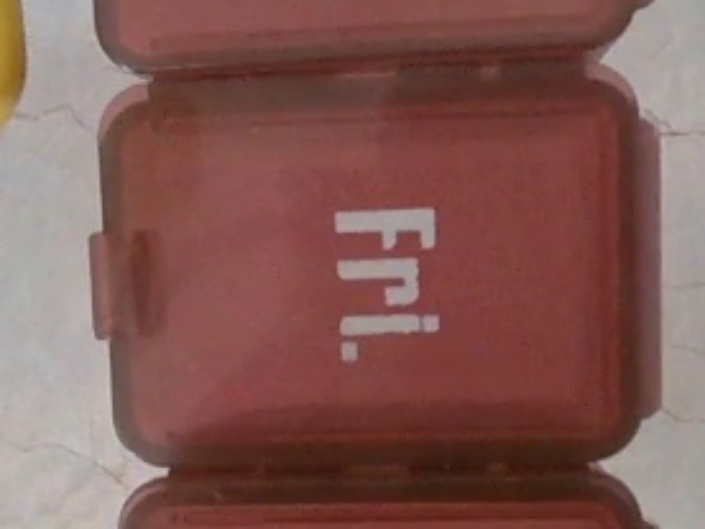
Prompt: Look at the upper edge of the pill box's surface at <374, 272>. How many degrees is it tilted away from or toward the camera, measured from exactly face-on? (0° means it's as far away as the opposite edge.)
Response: 1 degree toward the camera

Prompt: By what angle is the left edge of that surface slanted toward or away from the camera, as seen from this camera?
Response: 7 degrees away from the camera

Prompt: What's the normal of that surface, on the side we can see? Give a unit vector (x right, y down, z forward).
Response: [-0.14, 0.01, -0.99]

